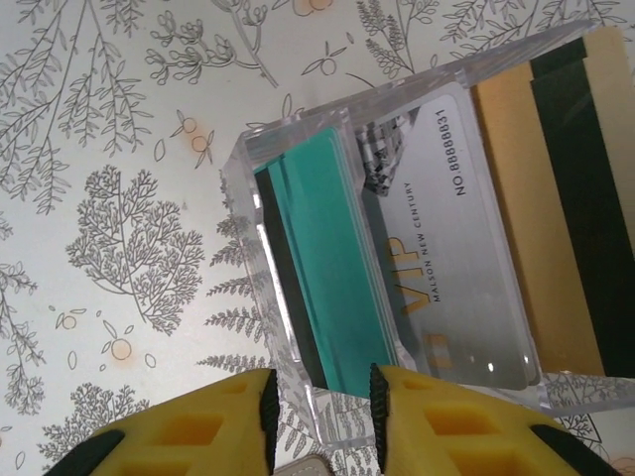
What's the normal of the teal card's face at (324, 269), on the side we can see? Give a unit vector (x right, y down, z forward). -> (-0.72, 0.21, -0.66)
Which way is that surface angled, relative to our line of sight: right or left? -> left
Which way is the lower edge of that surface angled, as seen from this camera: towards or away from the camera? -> away from the camera
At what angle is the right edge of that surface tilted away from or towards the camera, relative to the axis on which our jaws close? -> towards the camera by 46 degrees
